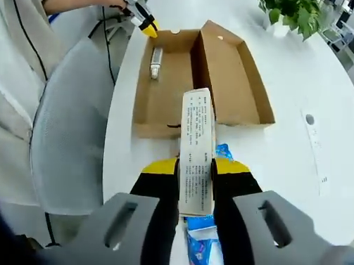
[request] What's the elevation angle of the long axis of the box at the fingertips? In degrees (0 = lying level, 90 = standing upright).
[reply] 2 degrees
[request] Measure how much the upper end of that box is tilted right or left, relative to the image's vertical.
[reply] 3 degrees right
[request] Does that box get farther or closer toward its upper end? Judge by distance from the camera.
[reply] farther
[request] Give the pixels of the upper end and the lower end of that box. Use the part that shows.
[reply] 198,88 and 193,215
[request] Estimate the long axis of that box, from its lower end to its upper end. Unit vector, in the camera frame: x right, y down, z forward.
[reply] (0.10, -0.94, 0.33)
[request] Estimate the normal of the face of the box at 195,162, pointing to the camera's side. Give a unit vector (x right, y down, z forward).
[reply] (-0.34, -0.35, -0.87)
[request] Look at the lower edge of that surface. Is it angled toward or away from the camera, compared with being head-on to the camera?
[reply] toward the camera
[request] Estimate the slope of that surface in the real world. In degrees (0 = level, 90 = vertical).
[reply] 17 degrees
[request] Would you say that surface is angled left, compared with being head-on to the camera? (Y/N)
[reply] Y
